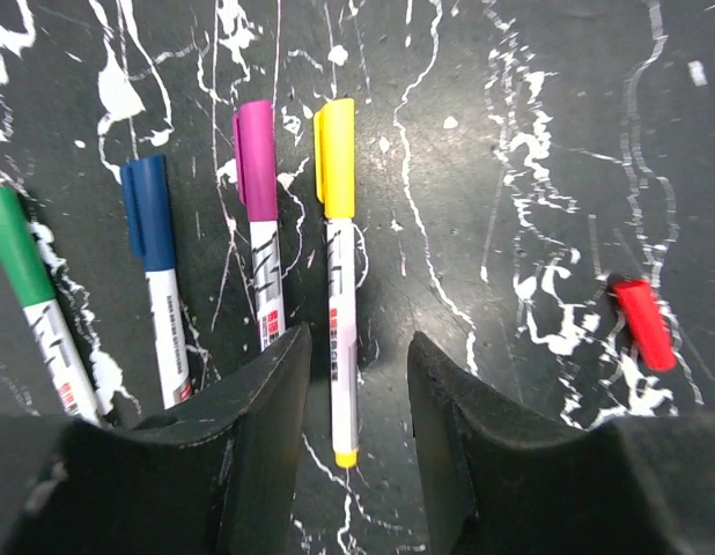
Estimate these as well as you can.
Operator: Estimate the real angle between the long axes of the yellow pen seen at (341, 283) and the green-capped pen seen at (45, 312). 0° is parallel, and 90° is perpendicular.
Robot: 11°.
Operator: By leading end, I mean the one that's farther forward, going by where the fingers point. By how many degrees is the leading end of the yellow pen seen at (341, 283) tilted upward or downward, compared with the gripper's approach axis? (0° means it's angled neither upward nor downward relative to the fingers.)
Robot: Upward by 51°.
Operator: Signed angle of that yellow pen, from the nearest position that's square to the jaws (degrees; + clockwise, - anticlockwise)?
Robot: -2
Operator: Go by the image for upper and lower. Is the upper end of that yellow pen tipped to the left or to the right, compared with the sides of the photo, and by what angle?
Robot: To the left by 2°.
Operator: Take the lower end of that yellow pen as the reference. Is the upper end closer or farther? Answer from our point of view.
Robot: Closer.
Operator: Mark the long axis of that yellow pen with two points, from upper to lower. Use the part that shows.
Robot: (336, 98) and (346, 467)
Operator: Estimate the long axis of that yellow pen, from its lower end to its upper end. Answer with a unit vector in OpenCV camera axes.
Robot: [-0.02, -0.98, -0.18]
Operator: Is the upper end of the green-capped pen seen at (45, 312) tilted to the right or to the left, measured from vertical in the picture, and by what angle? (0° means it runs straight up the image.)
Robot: To the left by 20°.
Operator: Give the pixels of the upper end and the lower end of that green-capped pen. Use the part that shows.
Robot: (1, 187) and (87, 430)
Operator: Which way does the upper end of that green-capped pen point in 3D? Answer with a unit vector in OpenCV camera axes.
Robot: [-0.21, -0.96, -0.18]
